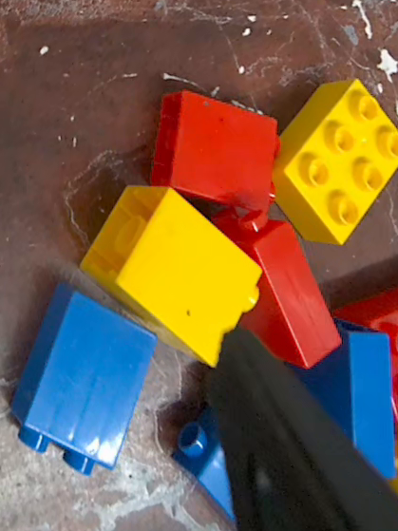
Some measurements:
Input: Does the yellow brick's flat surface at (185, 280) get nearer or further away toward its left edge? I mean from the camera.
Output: nearer
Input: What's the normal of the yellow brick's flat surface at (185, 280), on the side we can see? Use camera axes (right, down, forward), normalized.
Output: [0.50, 0.09, -0.86]
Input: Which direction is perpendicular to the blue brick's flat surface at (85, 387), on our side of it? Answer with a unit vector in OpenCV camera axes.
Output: [0.50, 0.10, -0.86]
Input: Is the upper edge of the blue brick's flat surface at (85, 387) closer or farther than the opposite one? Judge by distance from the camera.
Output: closer
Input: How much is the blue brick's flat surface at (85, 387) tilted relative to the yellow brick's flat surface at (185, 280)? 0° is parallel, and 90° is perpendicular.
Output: 0°
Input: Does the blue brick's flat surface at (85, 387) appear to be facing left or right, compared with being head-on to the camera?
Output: right
